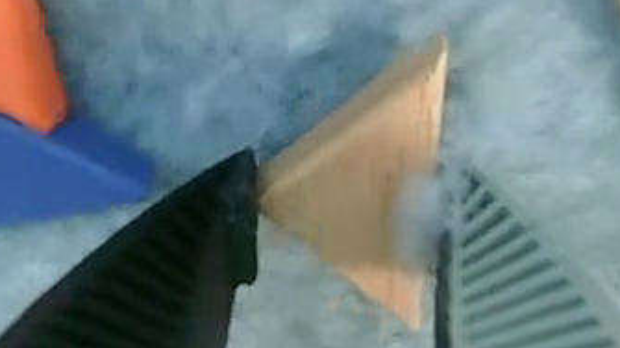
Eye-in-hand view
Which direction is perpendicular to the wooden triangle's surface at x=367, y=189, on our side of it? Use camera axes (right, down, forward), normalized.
x=-0.07, y=0.58, z=-0.81
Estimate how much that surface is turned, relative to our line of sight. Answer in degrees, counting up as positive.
-37
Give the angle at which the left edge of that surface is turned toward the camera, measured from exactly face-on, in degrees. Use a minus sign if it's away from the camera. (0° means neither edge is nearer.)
-1
